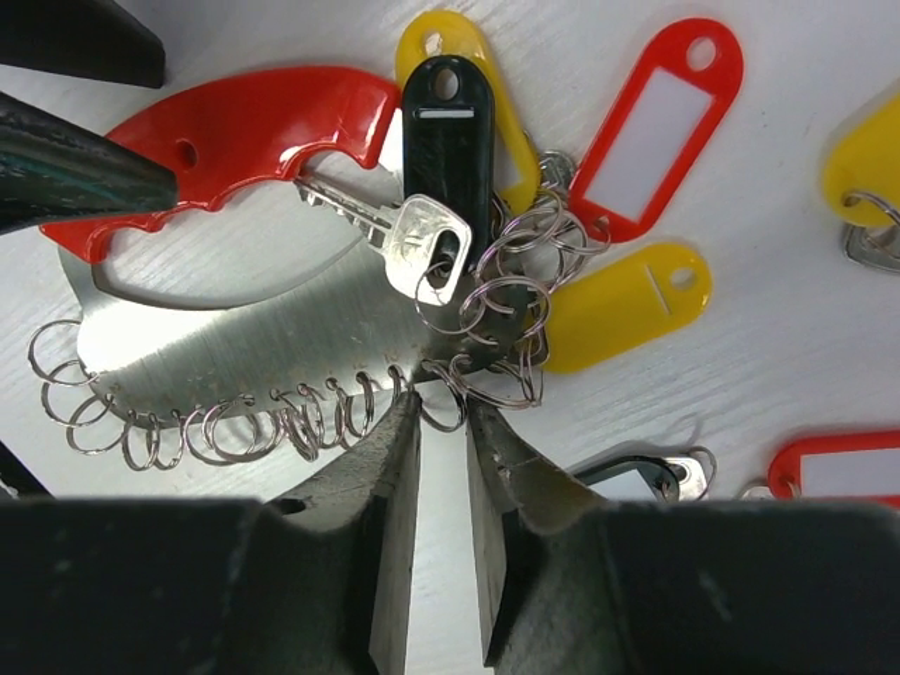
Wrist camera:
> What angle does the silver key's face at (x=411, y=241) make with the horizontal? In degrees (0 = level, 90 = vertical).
17 degrees.
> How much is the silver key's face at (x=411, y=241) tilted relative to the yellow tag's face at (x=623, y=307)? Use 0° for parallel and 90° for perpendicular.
16 degrees.
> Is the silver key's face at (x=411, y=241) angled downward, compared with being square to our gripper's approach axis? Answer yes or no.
No.
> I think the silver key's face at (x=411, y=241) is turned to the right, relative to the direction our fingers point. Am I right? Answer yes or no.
No.
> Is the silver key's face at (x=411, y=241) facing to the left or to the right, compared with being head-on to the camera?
Left.
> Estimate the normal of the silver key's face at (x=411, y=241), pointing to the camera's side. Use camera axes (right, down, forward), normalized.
(-0.48, 0.25, -0.84)
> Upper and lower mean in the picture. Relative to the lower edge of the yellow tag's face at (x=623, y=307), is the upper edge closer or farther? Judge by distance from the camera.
Closer.
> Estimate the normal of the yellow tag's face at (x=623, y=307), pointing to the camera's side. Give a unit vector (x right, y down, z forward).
(-0.22, 0.35, -0.91)
